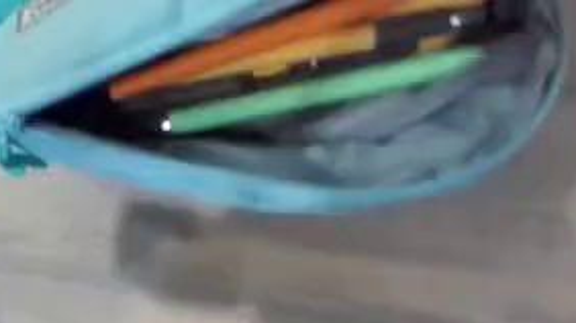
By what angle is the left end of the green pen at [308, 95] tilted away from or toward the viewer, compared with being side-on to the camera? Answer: 1° away from the viewer
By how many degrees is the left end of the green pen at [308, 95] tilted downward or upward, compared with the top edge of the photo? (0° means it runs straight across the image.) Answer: 12° downward
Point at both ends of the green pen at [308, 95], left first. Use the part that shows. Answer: [160, 126] and [485, 57]
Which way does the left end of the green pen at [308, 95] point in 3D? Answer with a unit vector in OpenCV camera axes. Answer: (-0.99, 0.14, 0.04)
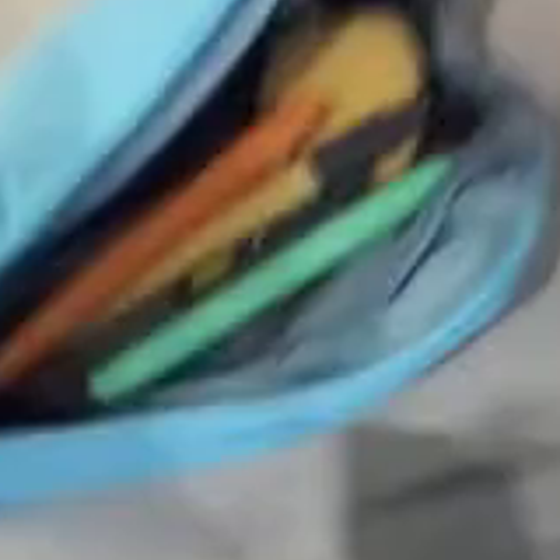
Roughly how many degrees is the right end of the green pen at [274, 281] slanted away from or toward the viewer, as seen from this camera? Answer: 5° toward the viewer
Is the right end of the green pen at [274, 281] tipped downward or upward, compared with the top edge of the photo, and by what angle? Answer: 32° upward
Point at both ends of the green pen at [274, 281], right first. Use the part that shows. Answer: [455, 166] and [91, 397]
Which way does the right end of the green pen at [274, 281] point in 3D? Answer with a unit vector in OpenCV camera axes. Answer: (0.84, -0.54, -0.09)
